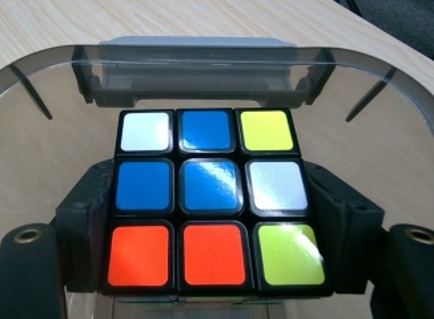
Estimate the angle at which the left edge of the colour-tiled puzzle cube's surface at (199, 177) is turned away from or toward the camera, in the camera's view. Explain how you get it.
Normal (right, down, forward): [0.09, -0.50, -0.86]
Result: 3° toward
